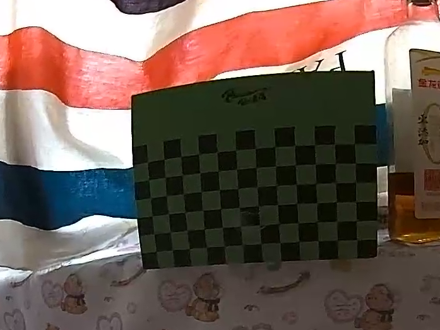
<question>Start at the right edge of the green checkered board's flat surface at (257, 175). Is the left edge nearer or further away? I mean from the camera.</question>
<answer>Further away.</answer>
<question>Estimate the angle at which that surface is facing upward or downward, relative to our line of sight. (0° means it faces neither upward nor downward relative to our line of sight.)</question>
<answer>1° down.</answer>
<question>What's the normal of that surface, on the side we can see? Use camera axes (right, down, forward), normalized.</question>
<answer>[-0.24, -0.01, -0.97]</answer>
